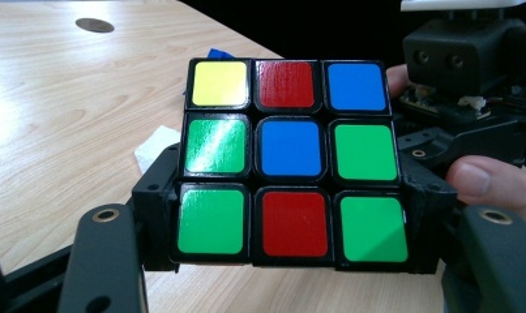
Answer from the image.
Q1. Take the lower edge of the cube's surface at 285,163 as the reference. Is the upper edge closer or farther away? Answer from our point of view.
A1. farther away

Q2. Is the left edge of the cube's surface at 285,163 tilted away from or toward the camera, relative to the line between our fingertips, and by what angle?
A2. away from the camera by 3 degrees

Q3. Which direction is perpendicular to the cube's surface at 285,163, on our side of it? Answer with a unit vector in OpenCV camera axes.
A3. [-0.01, -0.30, -0.95]

